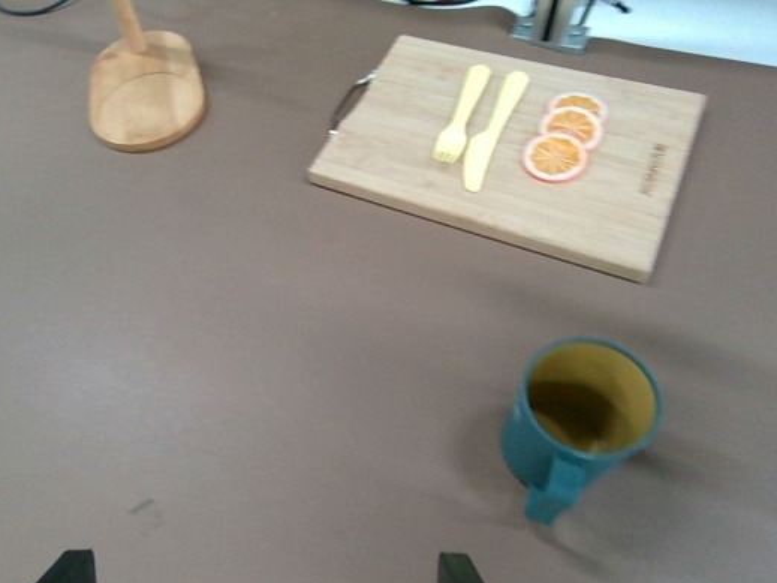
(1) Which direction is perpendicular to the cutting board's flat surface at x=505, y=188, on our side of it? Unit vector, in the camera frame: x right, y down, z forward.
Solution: [0.00, -0.57, -0.82]
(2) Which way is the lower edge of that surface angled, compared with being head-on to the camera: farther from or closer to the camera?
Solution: Closer
